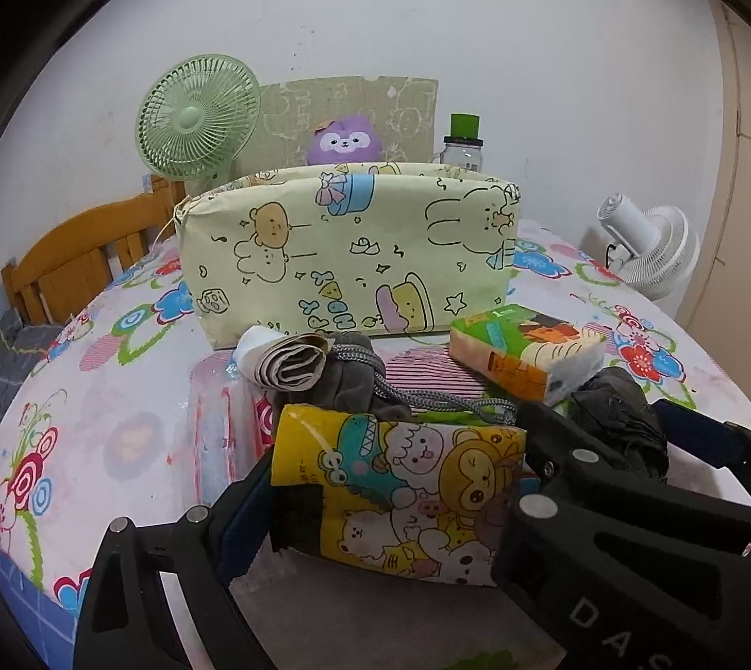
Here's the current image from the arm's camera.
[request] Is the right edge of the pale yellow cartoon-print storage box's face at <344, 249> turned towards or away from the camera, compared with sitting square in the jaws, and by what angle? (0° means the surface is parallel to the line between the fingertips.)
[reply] 11° away.
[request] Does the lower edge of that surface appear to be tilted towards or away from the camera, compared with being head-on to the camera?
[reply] Away.
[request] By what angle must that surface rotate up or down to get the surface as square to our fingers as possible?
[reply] Turn it 25° up.
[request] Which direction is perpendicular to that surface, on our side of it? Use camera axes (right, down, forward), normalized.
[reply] x=0.09, y=0.57, z=-0.81
